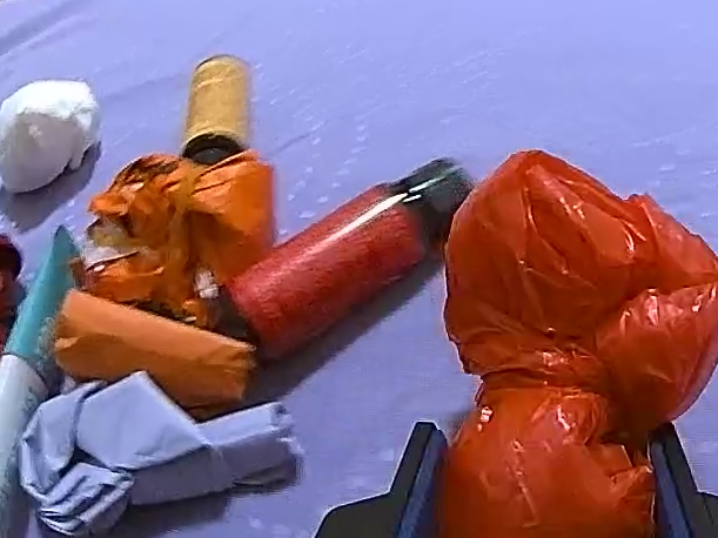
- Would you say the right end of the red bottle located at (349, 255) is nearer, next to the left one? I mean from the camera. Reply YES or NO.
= NO
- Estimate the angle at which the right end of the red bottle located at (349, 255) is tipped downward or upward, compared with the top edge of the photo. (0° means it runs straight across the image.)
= 34° up.
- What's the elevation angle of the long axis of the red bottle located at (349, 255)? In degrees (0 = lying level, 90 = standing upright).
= 0°.
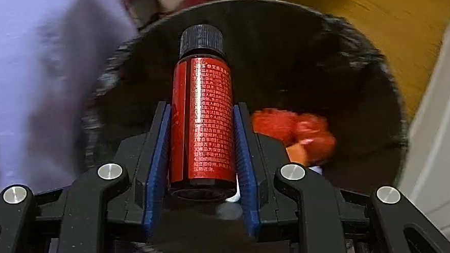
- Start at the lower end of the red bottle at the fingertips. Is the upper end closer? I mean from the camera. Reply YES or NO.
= NO
